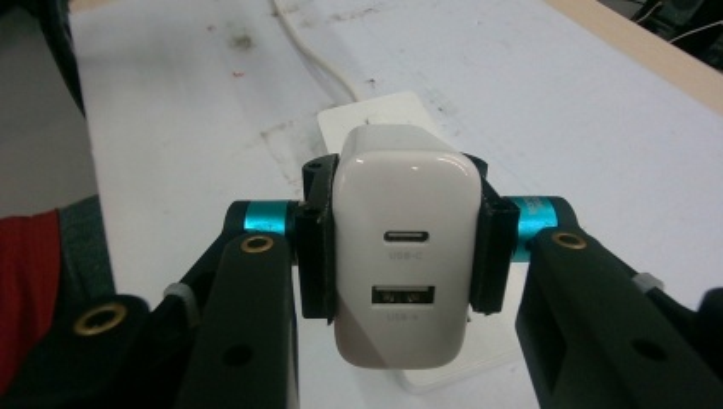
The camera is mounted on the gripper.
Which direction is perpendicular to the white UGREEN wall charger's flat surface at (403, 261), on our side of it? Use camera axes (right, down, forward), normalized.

(-0.02, 0.26, -0.97)

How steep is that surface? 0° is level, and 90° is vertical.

48 degrees.

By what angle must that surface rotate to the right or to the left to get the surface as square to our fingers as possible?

Turn it right by 1 degree.

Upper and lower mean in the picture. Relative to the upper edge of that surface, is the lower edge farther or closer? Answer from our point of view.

Farther.

